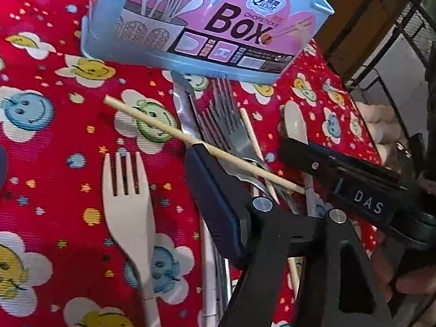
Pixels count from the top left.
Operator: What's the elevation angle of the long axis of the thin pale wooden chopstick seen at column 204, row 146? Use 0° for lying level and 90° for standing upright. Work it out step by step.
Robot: Ends: right column 304, row 191; left column 104, row 98
Axis, left to right (right, down, forward): x=0.81, y=0.37, z=0.46
Up: x=0.55, y=-0.43, z=-0.71
Result: 3 degrees
